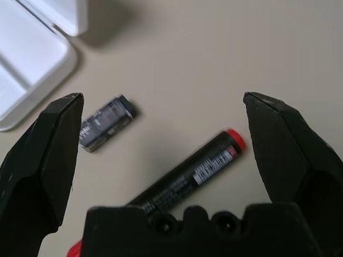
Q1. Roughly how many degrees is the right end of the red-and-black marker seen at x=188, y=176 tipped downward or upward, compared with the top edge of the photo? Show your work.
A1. Ends: right x=241, y=136; left x=134, y=216
Result: Up by 37 degrees.

